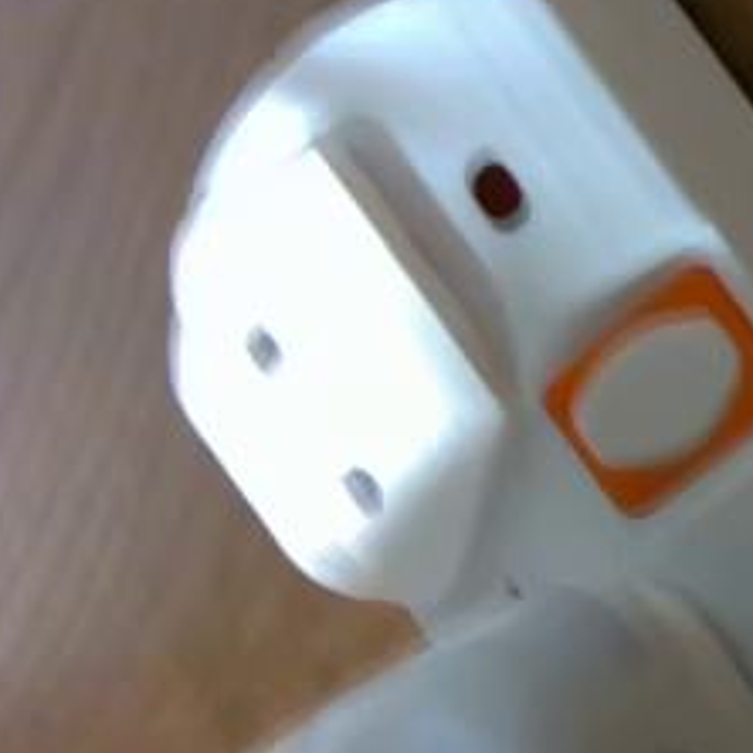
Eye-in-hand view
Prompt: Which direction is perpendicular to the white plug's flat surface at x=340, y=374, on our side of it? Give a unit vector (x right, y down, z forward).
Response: x=-0.80, y=0.29, z=-0.52

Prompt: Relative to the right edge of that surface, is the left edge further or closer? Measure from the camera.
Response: Further

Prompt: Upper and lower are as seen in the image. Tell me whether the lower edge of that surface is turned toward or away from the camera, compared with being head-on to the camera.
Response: Away

